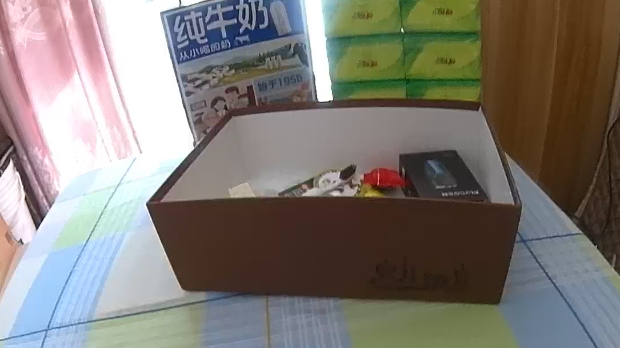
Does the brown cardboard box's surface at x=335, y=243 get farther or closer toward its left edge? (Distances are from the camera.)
farther

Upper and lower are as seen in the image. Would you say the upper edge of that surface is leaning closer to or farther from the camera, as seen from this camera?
closer

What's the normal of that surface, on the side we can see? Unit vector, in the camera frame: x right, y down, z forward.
x=-0.20, y=0.49, z=-0.85

